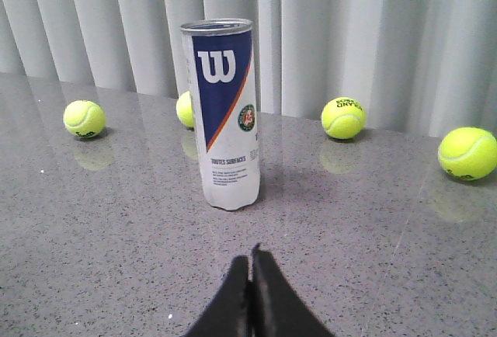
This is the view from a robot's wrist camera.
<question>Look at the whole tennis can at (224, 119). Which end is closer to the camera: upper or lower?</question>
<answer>Upper</answer>
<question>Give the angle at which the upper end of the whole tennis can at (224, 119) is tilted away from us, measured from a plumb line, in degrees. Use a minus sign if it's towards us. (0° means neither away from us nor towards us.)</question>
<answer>-3</answer>
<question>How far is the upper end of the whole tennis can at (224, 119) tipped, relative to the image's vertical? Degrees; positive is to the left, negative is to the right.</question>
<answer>6</answer>
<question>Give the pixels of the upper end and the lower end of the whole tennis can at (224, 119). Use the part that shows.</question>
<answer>(213, 19) and (233, 209)</answer>
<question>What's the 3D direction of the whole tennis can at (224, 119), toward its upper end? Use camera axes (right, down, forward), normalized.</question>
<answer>[-0.07, -0.86, -0.51]</answer>
